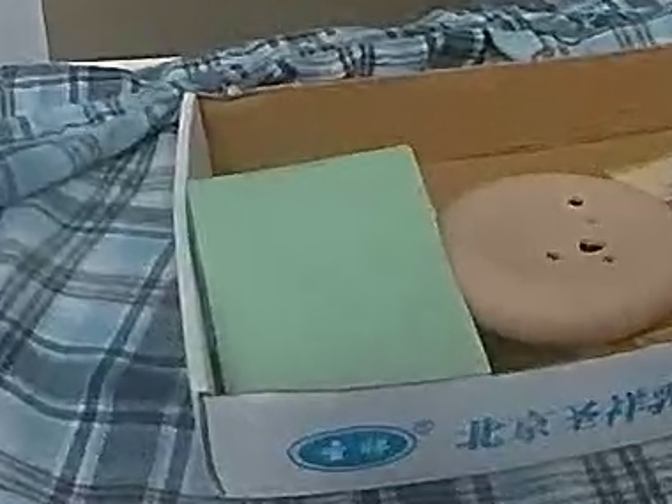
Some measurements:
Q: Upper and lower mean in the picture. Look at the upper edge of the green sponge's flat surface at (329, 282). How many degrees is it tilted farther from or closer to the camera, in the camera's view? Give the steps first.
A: Normal (right, down, forward): (-0.01, -0.59, -0.81)
Result: 35° farther.
